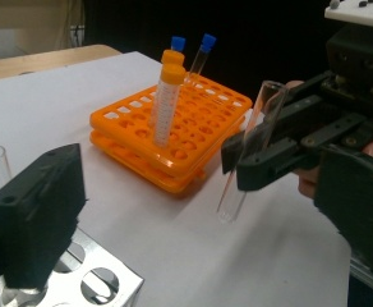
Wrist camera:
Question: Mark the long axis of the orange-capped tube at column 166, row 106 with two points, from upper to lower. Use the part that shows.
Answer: column 174, row 64 and column 159, row 146

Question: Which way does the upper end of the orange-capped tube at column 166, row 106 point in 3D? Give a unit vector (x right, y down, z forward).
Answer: [0.20, -0.75, -0.63]

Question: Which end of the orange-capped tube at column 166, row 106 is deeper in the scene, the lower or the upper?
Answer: lower

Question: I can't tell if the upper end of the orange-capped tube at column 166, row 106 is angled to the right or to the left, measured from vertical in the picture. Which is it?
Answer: right

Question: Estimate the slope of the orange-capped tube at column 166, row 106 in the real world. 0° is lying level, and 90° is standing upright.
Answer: 85°

